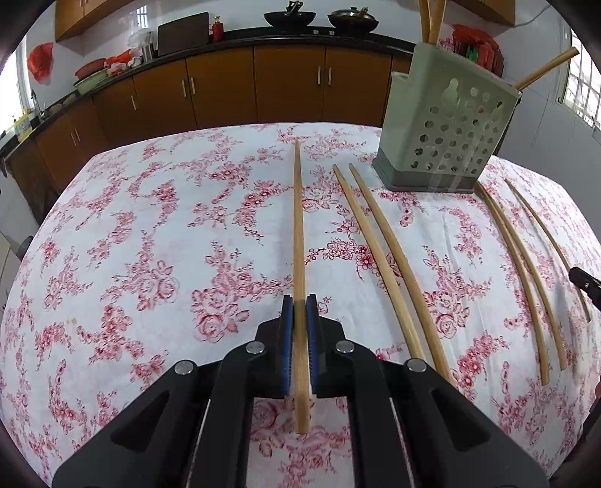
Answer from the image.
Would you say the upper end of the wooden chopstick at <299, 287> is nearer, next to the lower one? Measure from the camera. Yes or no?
no

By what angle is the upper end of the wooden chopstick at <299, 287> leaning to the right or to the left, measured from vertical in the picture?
to the left by 1°

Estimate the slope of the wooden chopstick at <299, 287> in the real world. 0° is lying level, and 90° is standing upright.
2°

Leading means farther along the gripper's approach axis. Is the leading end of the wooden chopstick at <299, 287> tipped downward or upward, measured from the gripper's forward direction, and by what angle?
upward by 35°

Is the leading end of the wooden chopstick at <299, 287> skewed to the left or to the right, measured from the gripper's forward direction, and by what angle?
to the left by 1°

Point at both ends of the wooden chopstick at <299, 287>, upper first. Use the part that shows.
<296, 139> and <302, 434>

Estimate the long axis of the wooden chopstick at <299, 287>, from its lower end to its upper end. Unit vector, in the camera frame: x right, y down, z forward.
(-0.02, -0.77, 0.64)

